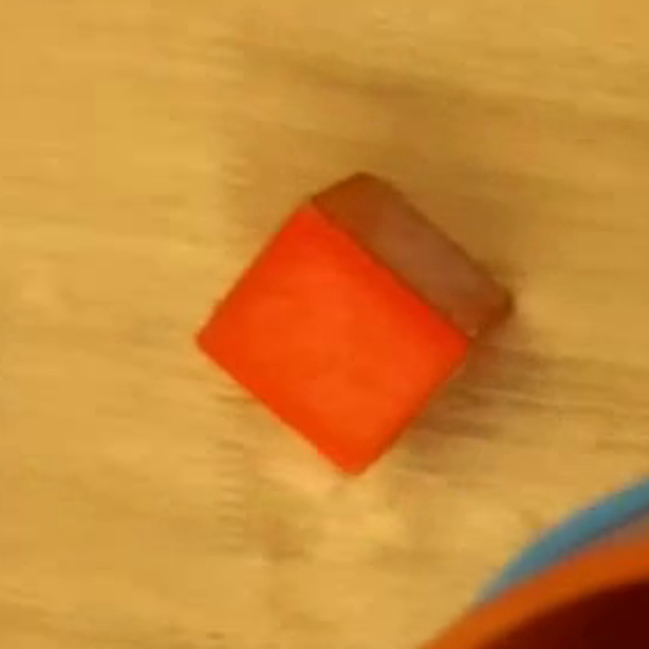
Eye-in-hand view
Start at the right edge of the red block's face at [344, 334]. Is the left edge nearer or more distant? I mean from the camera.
more distant

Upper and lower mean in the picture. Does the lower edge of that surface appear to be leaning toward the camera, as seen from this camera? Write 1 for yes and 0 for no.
0

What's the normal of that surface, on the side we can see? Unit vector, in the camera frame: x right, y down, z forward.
(-0.38, 0.27, -0.88)

